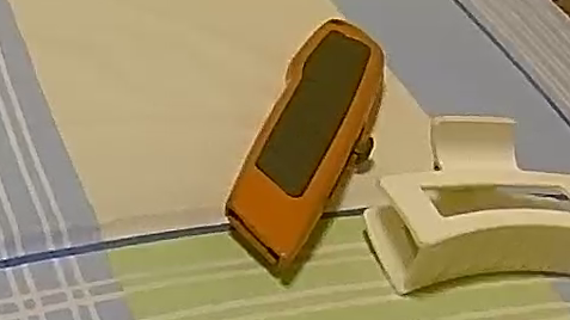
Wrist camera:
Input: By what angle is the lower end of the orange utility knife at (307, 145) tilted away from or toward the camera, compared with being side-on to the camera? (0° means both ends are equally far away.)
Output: 53 degrees toward
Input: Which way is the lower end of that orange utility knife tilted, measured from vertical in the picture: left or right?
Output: left
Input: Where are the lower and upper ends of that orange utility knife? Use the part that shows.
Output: (255, 263) and (358, 27)
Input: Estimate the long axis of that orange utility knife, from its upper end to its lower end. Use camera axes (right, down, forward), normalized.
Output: x=-0.27, y=0.59, z=-0.76
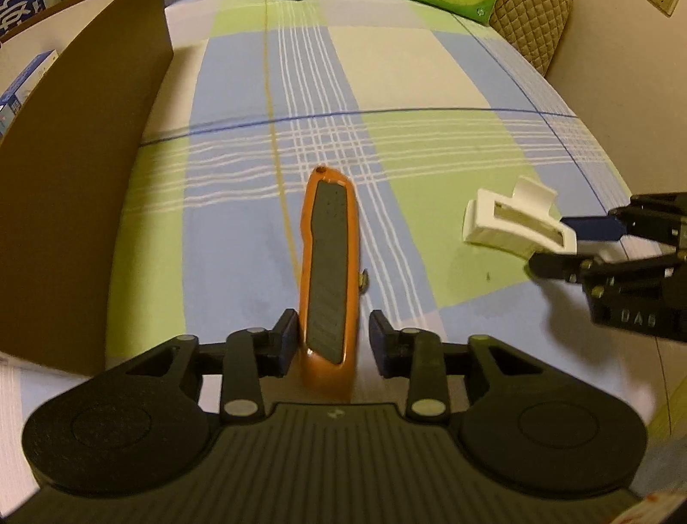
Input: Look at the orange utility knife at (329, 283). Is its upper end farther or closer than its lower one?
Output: farther
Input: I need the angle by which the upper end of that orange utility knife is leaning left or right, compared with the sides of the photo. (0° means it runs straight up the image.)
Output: 2 degrees right
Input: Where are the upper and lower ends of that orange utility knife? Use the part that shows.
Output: (333, 166) and (326, 400)
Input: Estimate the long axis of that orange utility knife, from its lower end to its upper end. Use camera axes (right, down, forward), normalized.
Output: x=0.01, y=-0.91, z=0.42
